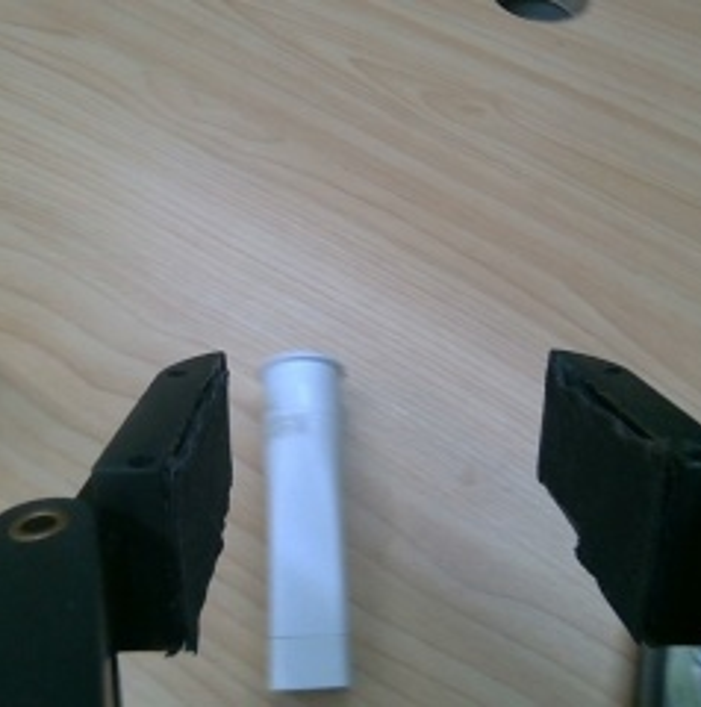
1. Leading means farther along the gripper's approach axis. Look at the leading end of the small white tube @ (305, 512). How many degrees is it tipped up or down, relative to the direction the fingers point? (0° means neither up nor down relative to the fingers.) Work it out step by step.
Ends: upper (298, 354); lower (313, 689)
Axis, lower to upper (right, down, forward): x=-0.07, y=-0.90, z=0.43
Fingers: x=-0.03, y=-0.31, z=0.95
Result: 47° up.
